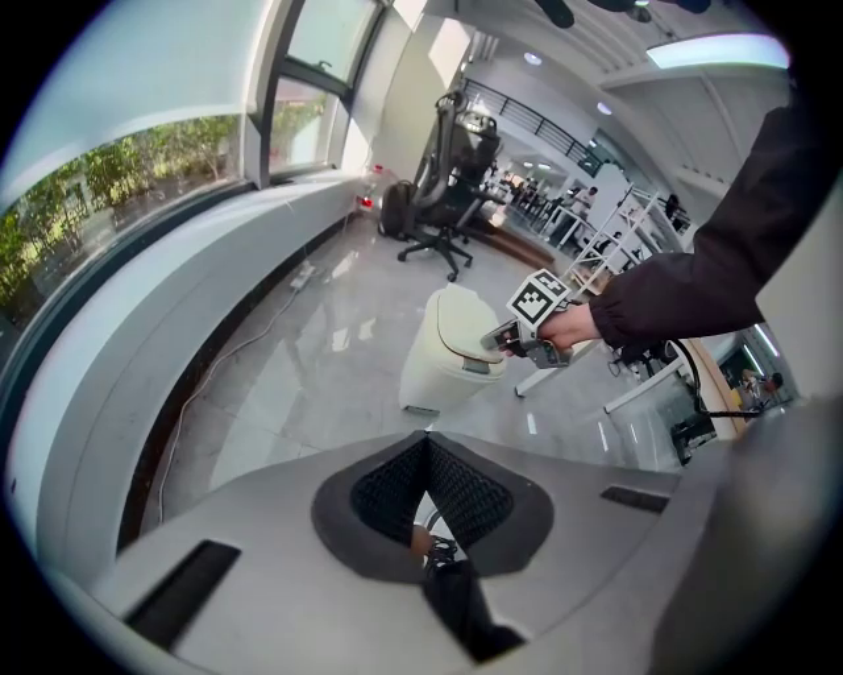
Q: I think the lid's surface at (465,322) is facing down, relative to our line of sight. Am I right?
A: No.
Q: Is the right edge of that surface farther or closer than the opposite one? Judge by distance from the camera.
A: Farther.
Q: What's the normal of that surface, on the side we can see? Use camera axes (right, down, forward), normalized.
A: (0.32, -0.63, -0.71)
